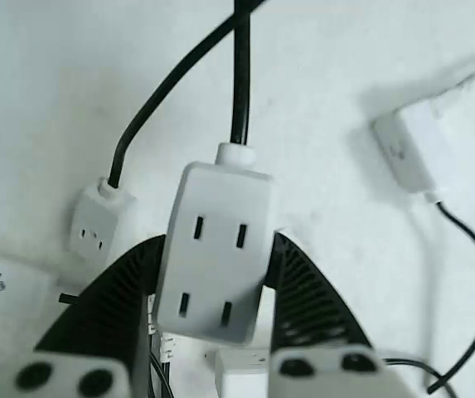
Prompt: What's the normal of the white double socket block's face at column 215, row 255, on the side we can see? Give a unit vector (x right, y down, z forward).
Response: (-0.04, -0.11, -0.99)

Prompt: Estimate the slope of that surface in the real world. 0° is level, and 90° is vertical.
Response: 6 degrees

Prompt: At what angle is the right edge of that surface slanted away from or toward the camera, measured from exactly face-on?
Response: Toward by 5 degrees

